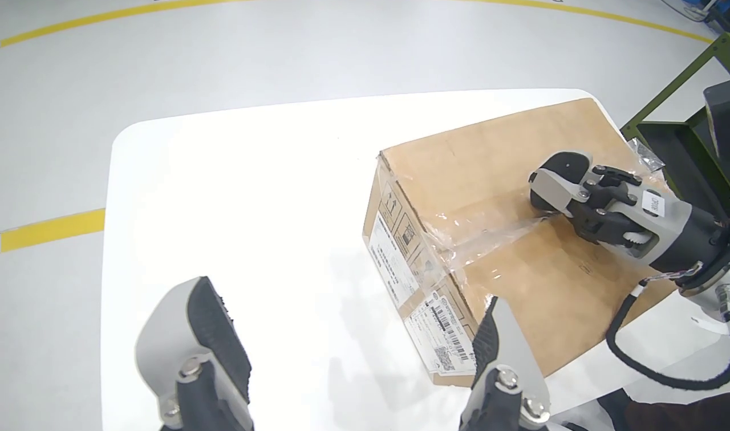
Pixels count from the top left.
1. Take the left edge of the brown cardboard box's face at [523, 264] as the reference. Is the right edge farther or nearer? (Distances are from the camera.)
farther
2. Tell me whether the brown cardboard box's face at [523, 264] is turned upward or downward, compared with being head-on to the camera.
up
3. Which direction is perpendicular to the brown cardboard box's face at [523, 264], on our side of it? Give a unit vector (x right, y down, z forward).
x=0.13, y=-0.53, z=-0.84
